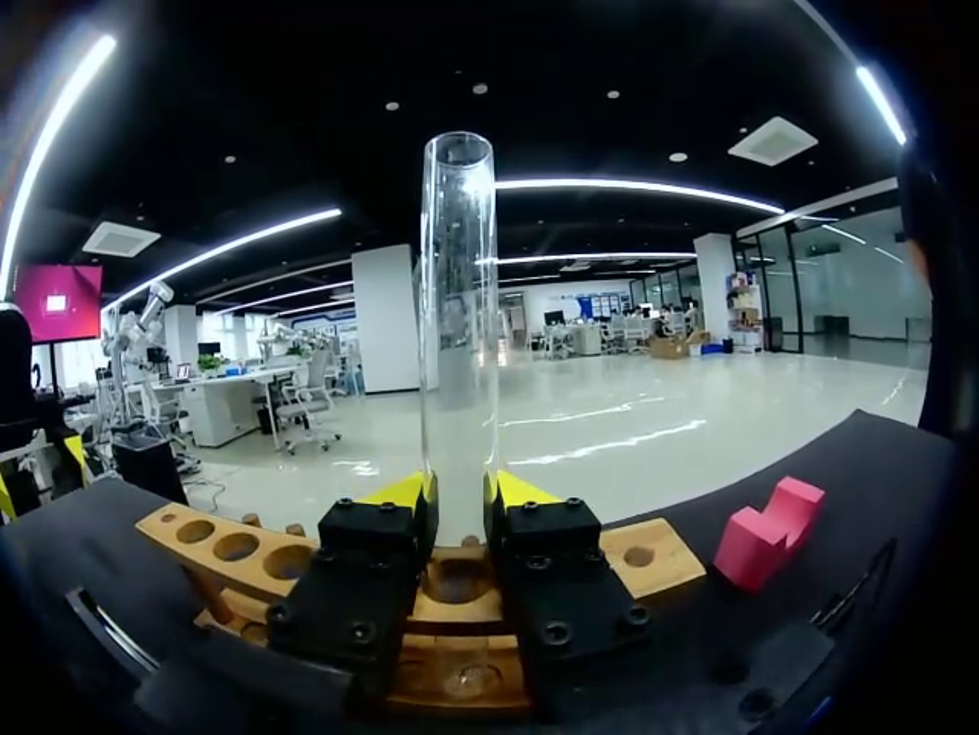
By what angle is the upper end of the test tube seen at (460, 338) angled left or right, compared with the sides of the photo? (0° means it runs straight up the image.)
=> 0 degrees
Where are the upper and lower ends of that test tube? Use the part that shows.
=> (460, 132) and (463, 545)
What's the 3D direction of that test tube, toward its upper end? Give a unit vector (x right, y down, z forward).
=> x=-0.01, y=-1.00, z=-0.02
